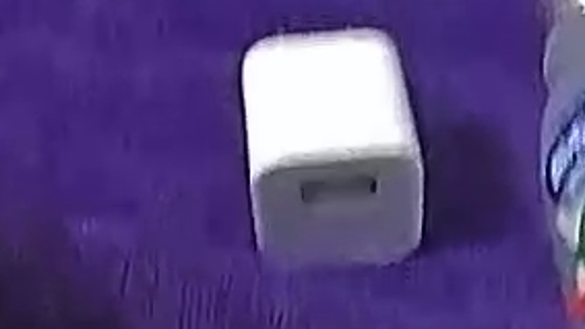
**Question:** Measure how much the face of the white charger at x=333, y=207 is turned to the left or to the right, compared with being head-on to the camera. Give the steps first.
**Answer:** Normal (right, down, forward): x=0.06, y=0.66, z=-0.75
Result: To the right by 7°

